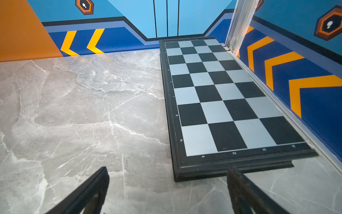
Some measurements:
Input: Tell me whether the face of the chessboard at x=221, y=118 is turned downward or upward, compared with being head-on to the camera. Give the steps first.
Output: Normal (right, down, forward): [0.00, -0.65, -0.76]
Result: upward
